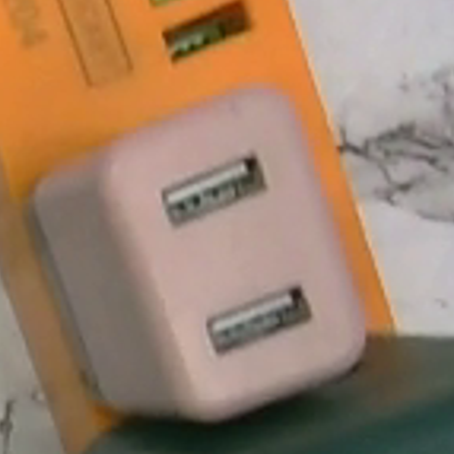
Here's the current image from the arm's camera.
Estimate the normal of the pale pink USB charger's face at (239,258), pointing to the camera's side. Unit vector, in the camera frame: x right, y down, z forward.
(0.31, -0.08, -0.95)
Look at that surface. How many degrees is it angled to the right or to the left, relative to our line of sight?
19° right.
